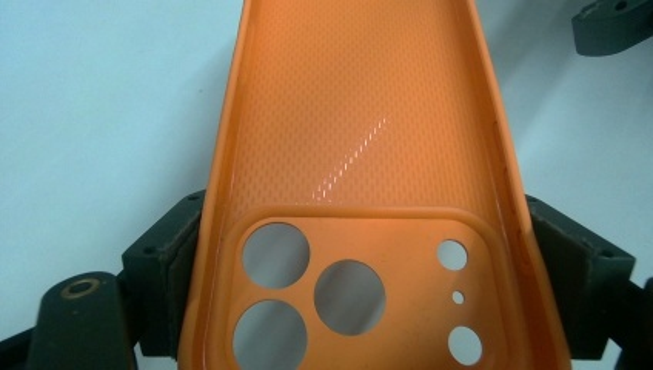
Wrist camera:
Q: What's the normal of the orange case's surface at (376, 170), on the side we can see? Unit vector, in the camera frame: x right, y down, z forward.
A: (0.06, -0.38, -0.92)
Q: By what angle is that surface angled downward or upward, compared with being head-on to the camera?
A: 25 degrees up
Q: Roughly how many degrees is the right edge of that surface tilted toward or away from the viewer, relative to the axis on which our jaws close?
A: 3 degrees away
